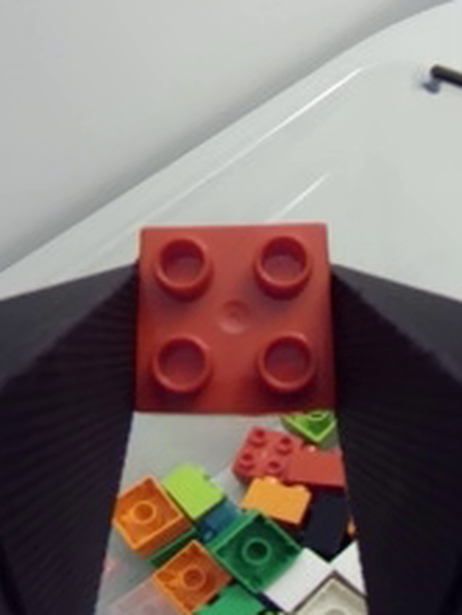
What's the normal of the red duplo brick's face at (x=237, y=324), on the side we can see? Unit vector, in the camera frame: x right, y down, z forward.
(-0.02, -0.10, -1.00)
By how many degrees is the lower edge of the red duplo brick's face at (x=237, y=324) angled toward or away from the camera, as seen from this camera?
toward the camera by 4°
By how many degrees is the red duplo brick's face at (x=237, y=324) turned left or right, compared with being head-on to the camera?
0°
